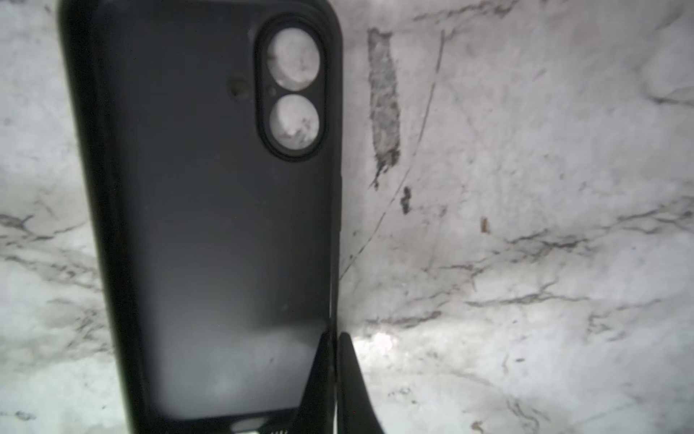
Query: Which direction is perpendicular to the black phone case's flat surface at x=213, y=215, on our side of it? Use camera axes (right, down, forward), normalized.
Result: (0.01, 0.27, -0.96)
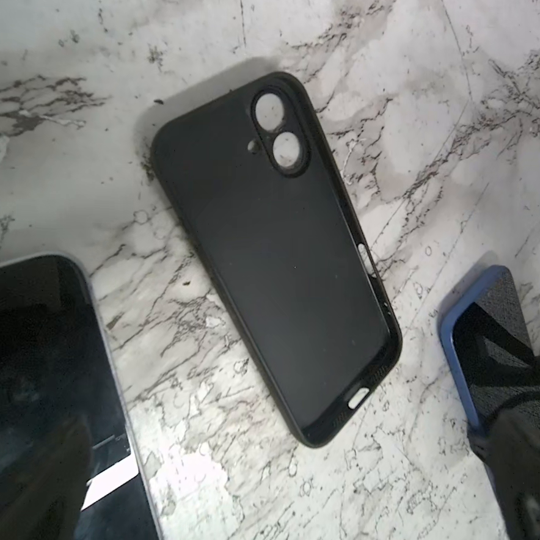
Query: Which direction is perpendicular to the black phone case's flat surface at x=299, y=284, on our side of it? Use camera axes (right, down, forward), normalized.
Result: (0.50, 0.10, -0.86)
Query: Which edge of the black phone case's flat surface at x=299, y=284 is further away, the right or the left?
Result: Right
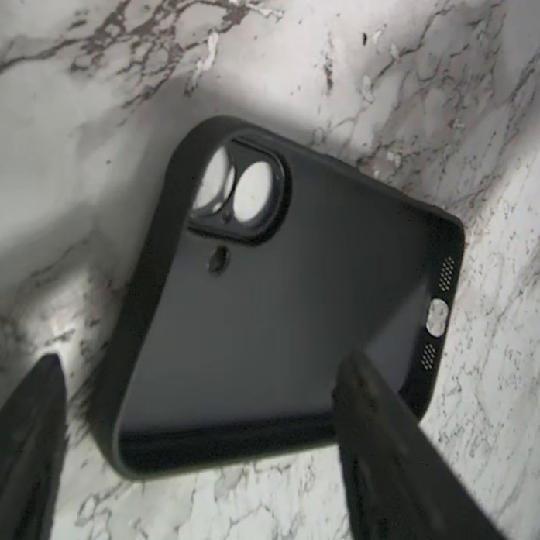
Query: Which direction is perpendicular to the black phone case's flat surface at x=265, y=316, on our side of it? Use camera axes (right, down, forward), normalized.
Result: (0.73, 0.31, -0.61)
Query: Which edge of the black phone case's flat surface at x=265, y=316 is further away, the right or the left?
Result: Right
